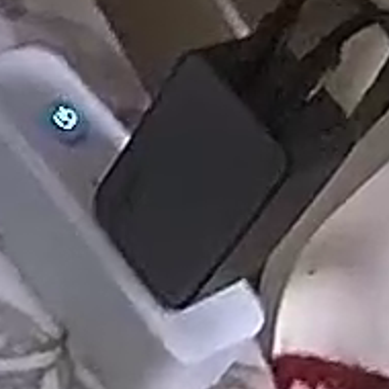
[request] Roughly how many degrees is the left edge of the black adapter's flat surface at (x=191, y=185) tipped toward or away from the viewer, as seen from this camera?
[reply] Away by 37 deg.
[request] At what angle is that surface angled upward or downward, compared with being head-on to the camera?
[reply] Down by 17 deg.
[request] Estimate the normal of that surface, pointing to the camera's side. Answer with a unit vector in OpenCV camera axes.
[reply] [-0.59, 0.24, -0.77]
